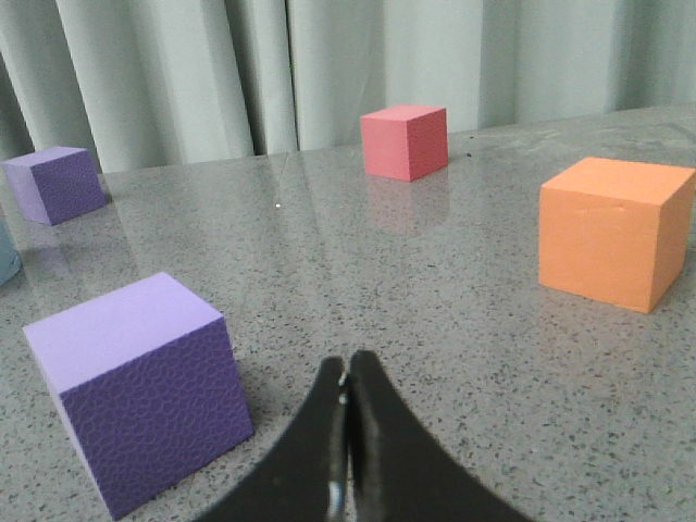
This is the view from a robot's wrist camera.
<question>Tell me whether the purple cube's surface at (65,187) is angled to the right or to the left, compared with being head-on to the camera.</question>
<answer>right</answer>
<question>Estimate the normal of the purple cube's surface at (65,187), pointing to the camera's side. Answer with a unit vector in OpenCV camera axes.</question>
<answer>[0.82, 0.17, -0.55]</answer>
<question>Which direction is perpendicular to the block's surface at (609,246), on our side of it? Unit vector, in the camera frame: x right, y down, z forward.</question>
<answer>[-0.70, 0.40, -0.59]</answer>
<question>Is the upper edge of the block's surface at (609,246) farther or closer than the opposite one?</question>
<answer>closer</answer>
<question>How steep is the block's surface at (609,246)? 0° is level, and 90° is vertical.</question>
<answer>89°</answer>
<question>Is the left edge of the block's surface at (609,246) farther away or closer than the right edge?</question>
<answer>farther away</answer>
